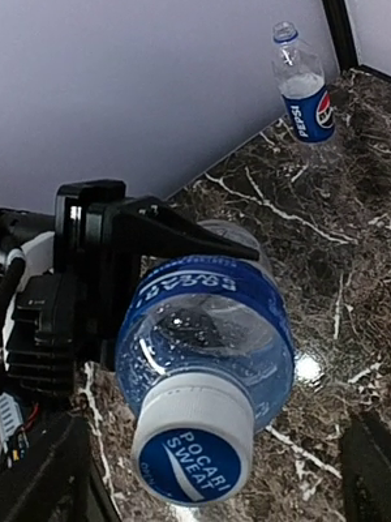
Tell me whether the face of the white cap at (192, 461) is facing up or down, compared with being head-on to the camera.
down
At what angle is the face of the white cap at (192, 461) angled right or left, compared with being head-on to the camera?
7° left
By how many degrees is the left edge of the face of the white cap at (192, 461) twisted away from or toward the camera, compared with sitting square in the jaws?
2° away
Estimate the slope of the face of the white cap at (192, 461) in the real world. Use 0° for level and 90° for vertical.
50°
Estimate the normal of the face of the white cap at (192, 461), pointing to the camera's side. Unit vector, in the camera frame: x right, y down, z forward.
(-0.09, 0.21, -0.97)
